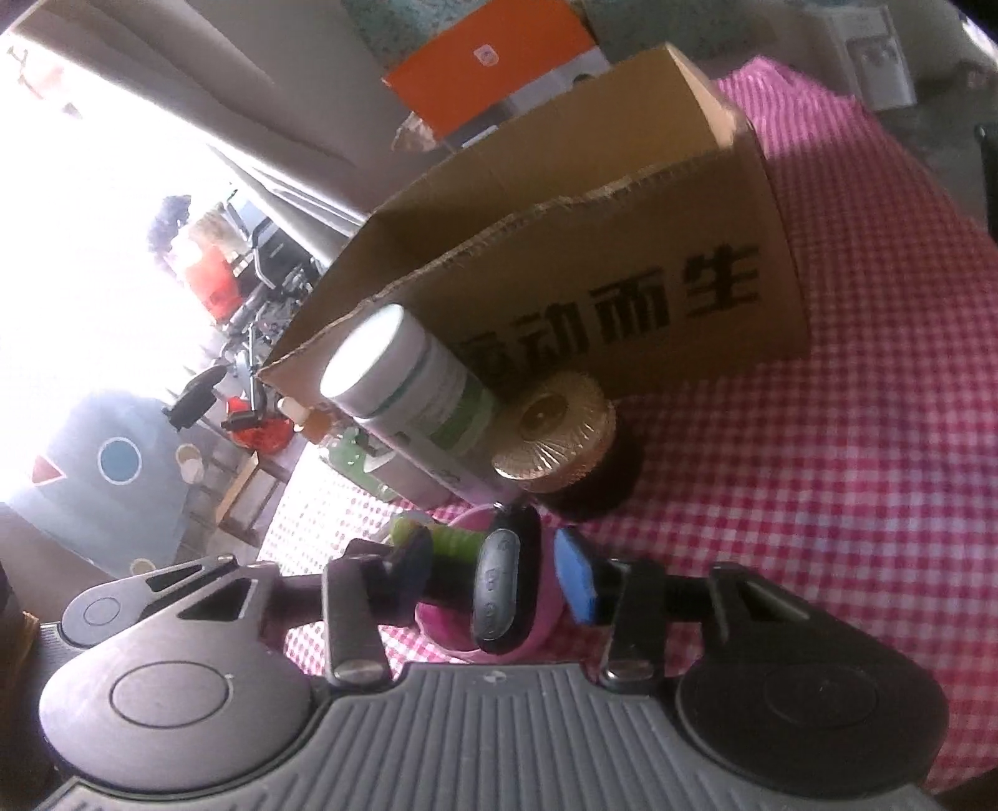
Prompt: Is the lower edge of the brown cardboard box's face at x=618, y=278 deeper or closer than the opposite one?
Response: Deeper.

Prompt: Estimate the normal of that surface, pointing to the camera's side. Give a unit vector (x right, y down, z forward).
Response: [-0.17, 0.80, -0.57]

